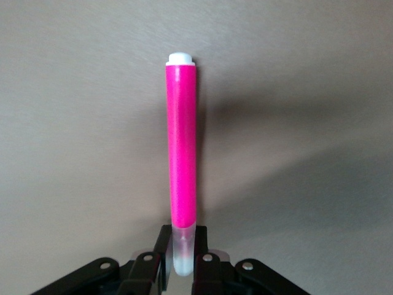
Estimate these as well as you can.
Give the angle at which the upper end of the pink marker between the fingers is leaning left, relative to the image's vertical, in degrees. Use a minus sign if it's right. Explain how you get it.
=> Ends: upper (180, 52); lower (184, 275)
Result: 1
